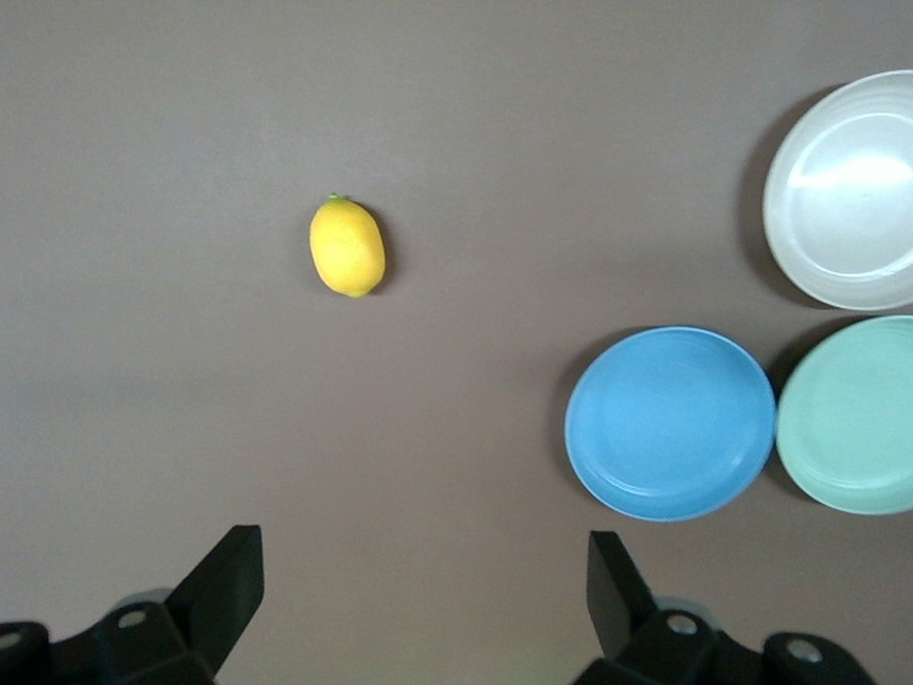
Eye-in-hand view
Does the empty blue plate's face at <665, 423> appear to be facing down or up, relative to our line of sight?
Down.
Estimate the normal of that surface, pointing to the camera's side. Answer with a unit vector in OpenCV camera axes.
x=-0.06, y=0.21, z=-0.98
